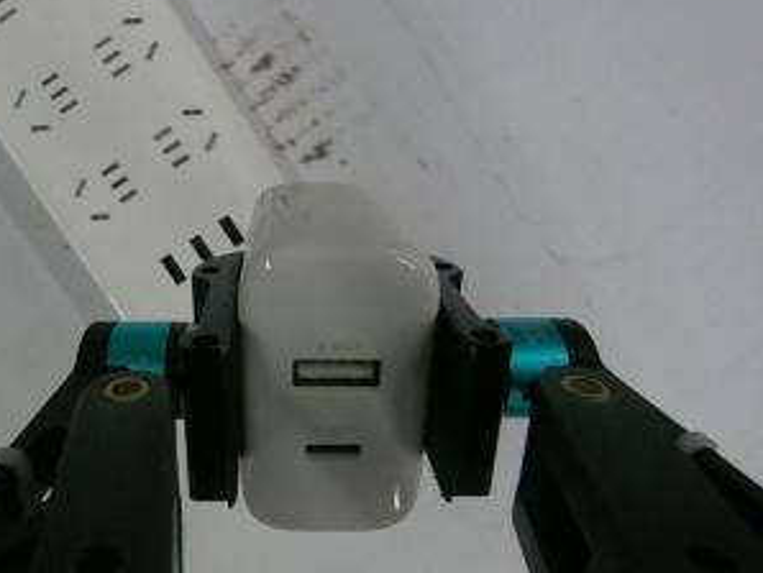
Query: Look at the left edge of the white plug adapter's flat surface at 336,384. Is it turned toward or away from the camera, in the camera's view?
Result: Toward.
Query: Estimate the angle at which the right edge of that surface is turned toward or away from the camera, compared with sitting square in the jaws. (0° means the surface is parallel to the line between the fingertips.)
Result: 0°.
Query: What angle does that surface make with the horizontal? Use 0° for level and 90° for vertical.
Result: 12°.
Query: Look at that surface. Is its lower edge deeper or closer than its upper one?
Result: Deeper.
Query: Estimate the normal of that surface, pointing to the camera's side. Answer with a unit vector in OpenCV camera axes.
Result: x=0.20, y=0.31, z=-0.93
